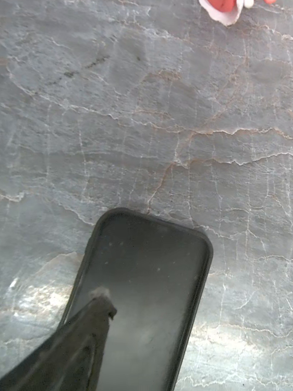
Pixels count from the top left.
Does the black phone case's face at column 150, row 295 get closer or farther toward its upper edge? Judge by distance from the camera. Closer
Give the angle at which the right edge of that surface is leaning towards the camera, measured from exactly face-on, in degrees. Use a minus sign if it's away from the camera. -3
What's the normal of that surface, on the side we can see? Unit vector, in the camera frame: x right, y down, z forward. [0.00, 0.10, -1.00]
